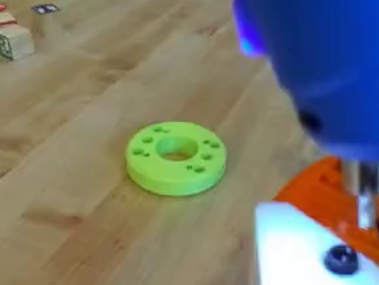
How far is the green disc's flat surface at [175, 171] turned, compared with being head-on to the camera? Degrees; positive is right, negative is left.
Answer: 2
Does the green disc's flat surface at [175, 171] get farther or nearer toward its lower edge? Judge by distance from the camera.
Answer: Nearer
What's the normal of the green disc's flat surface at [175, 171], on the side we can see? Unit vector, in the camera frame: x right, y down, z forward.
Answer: [0.04, -0.80, -0.60]
